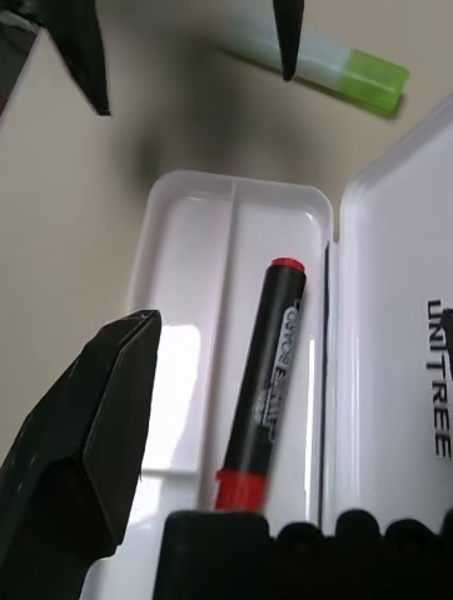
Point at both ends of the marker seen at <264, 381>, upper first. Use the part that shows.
<290, 258> and <236, 513>
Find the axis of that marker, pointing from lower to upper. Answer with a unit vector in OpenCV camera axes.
(0.23, -0.90, 0.38)
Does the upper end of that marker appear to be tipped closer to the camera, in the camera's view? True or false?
false
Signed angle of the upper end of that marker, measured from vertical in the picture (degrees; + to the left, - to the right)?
-12
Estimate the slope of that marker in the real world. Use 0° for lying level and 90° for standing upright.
1 degree
